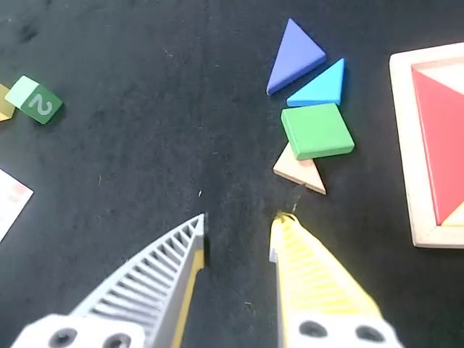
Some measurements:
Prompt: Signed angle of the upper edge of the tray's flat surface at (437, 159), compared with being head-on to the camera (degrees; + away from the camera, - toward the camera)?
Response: 25

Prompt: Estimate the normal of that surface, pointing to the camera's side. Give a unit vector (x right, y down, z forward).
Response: (-0.32, -0.38, -0.87)

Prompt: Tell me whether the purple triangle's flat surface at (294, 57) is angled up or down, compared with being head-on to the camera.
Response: up

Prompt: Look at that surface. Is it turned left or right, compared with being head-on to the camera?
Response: left

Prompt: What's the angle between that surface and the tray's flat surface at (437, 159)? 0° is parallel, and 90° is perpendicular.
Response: 3°

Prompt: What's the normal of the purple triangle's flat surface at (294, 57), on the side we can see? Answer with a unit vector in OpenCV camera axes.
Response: (-0.28, -0.43, -0.86)

